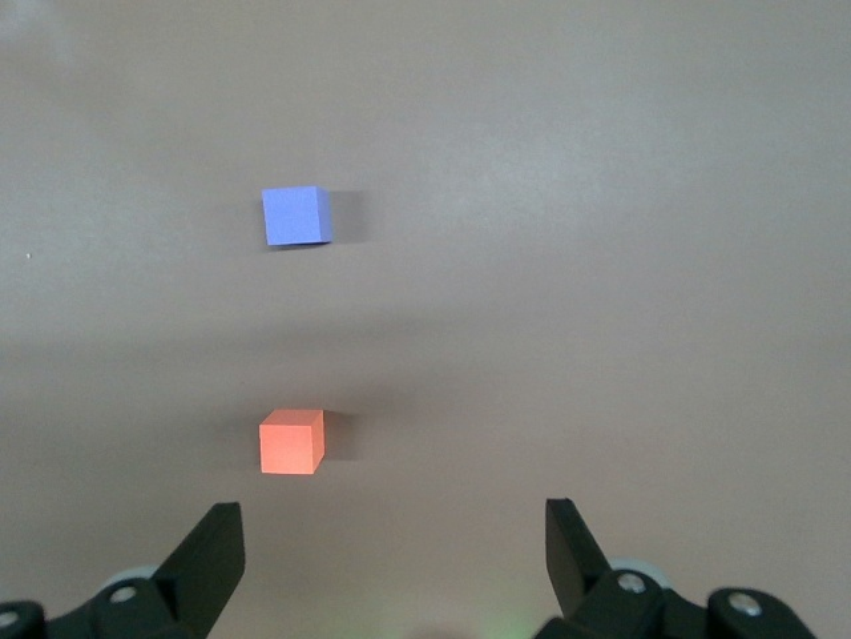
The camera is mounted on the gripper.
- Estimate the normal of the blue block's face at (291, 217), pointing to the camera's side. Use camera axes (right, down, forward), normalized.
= x=-0.04, y=0.14, z=-0.99
